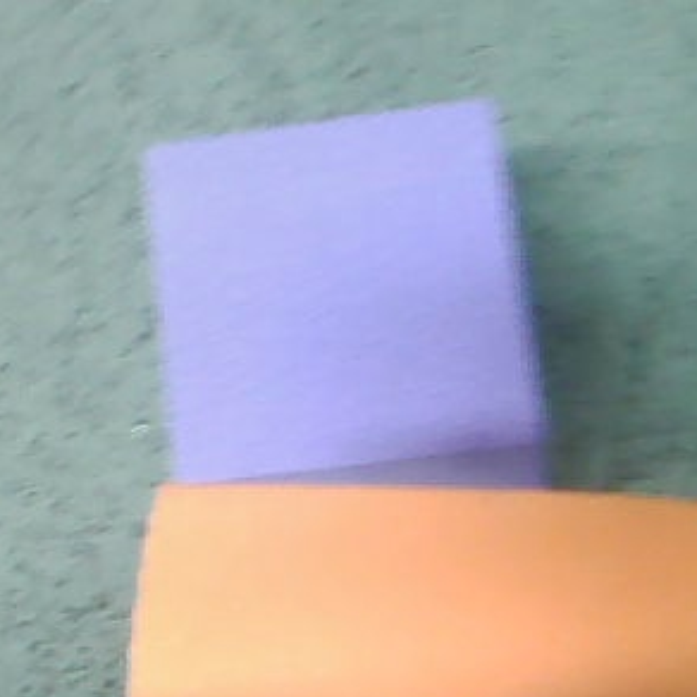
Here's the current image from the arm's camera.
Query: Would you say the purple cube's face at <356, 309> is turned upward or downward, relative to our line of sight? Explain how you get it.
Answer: Normal (right, down, forward): x=-0.20, y=-0.35, z=-0.91
Result: Up
